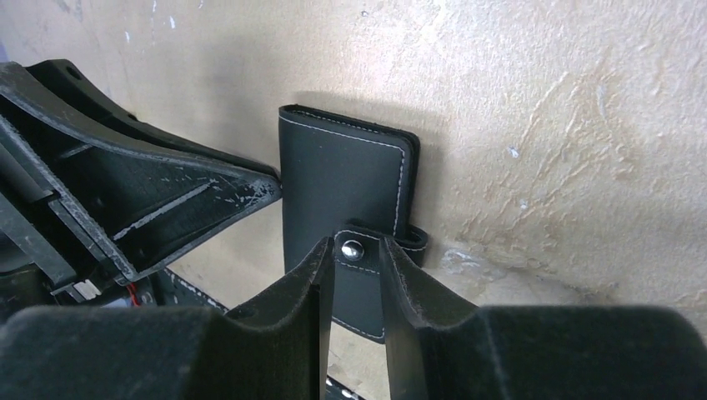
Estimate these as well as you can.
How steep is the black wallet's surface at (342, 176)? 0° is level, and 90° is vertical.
4°.
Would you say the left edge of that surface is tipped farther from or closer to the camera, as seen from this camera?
Farther from the camera.
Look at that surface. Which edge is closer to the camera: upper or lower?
The upper edge.
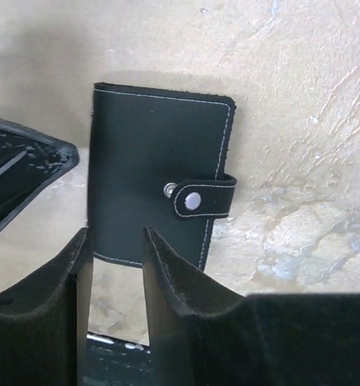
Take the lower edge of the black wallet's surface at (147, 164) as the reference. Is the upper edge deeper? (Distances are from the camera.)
No.
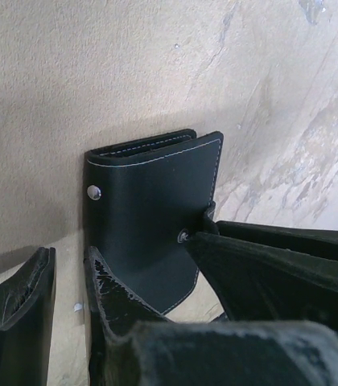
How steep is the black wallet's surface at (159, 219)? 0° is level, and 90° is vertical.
1°.
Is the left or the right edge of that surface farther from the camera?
The right edge.
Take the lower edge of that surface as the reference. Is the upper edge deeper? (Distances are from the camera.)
No.
